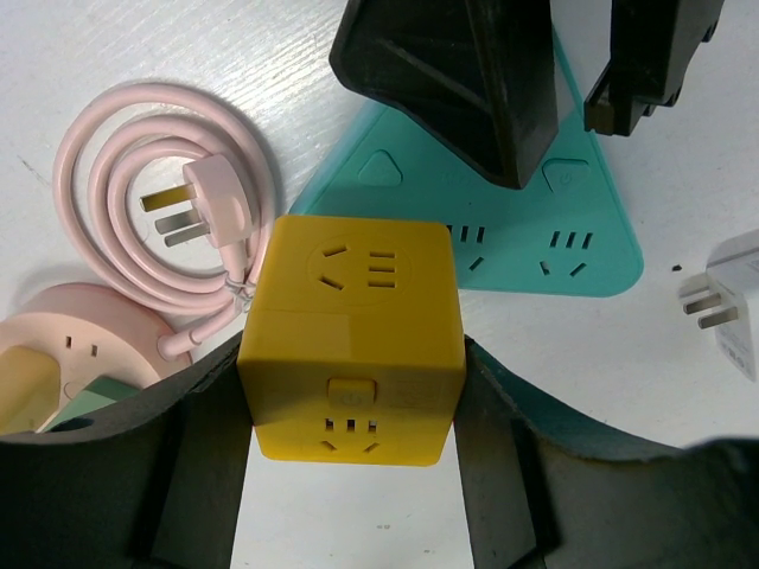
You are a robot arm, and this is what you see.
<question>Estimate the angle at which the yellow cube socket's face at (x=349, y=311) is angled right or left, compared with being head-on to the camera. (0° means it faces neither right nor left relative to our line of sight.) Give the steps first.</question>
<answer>Normal (right, down, forward): (0.05, -0.69, -0.72)
Result: 0°.</answer>
